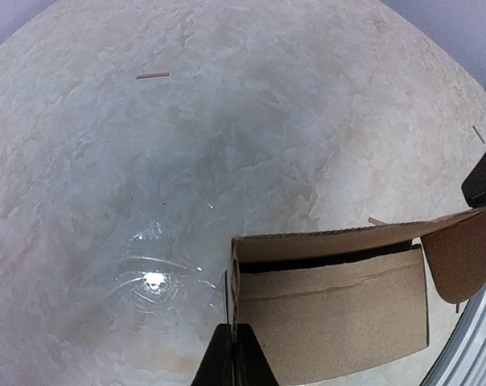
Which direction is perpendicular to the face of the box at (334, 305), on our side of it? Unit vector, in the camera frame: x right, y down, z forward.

(0.05, -0.30, -0.95)

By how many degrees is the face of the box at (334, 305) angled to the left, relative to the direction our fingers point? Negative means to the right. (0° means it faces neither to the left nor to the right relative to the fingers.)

-1

